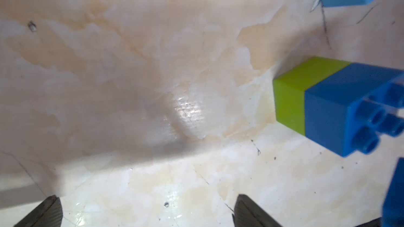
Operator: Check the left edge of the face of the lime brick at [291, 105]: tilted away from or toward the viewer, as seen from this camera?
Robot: Away from the viewer
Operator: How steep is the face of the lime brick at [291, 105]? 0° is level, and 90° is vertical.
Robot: 89 deg
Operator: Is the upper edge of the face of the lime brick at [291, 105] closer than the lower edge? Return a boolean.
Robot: True
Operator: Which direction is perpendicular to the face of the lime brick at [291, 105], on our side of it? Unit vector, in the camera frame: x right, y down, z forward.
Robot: (-0.85, 0.45, -0.28)
